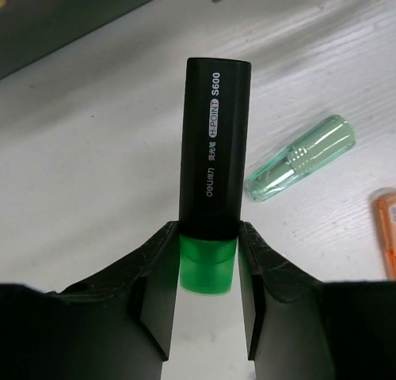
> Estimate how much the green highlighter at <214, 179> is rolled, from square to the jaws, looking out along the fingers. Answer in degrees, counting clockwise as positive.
5
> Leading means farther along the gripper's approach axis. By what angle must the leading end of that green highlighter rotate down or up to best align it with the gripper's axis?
turn it 59 deg down
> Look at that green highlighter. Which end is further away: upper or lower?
lower
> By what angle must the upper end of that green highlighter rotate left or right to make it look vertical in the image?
turn it 3 deg left
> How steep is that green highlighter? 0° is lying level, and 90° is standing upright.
9 deg
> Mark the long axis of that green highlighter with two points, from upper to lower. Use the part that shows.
<221, 59> and <207, 294>
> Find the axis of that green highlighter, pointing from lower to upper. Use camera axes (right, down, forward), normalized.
[0.04, -0.94, -0.33]
